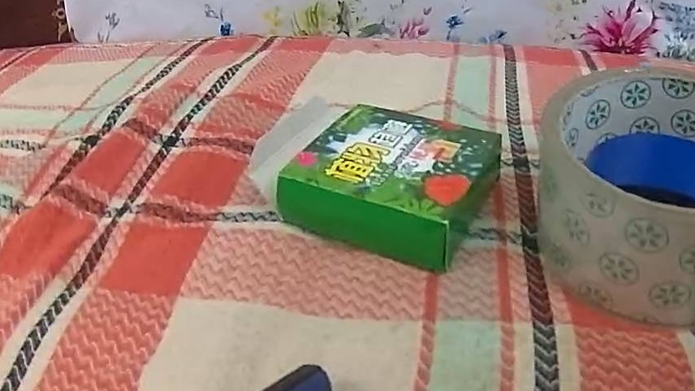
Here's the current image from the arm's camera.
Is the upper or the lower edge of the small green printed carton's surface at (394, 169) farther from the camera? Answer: The upper edge.
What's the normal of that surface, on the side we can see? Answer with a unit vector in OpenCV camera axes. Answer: (-0.03, -0.82, -0.57)
